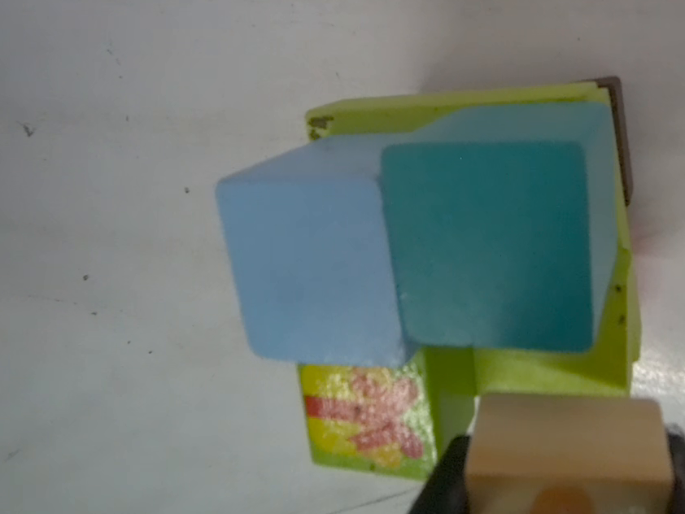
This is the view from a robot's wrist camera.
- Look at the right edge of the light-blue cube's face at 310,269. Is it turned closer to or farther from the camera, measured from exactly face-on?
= closer
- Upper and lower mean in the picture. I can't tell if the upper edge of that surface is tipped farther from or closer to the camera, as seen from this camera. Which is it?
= closer
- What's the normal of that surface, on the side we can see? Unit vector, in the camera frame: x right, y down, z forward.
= x=-0.54, y=0.39, z=-0.74
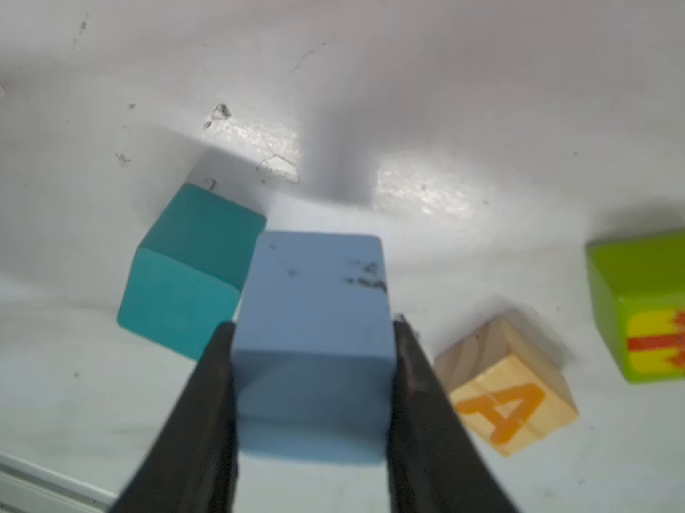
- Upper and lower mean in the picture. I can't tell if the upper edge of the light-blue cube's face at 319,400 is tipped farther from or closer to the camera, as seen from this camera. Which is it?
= closer
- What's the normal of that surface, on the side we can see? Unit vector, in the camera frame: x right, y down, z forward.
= x=0.01, y=0.45, z=-0.89
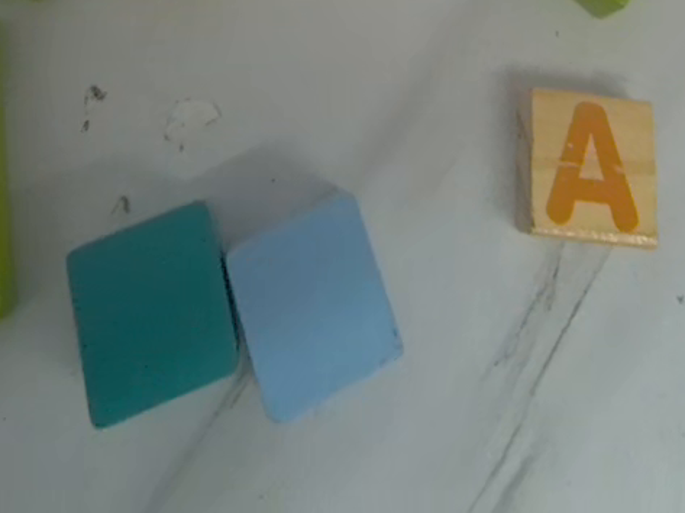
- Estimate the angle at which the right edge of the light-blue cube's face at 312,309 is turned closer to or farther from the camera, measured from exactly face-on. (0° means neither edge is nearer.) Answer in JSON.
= {"direction": "farther", "degrees": 3}
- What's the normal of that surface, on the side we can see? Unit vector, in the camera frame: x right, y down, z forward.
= x=0.08, y=0.04, z=-1.00
